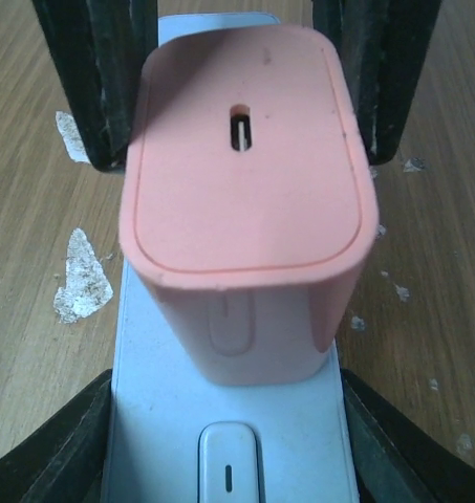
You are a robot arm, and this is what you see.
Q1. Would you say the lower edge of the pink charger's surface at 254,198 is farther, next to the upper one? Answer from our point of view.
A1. nope

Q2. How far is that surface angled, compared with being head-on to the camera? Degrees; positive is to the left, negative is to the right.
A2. 2

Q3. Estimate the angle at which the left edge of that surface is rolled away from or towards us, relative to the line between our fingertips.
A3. away by 5 degrees

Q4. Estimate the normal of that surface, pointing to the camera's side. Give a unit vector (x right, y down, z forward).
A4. [-0.07, -0.50, -0.87]

